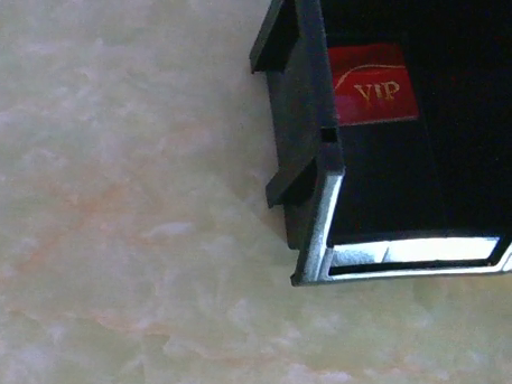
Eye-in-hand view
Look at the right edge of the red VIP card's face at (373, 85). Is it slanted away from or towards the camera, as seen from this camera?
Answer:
Away.
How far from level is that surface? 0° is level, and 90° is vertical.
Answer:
1°.
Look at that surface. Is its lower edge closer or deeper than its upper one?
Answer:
Closer.
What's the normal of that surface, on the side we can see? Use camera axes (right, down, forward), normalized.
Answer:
[0.27, -0.35, -0.90]
